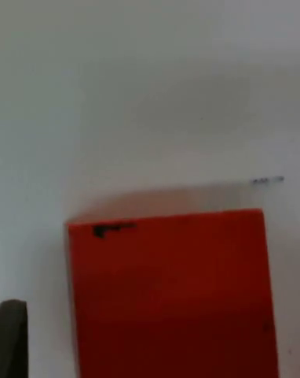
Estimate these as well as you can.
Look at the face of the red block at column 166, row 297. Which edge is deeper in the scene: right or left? Right
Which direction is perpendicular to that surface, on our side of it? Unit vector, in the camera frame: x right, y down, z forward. [0.24, -0.06, -0.97]
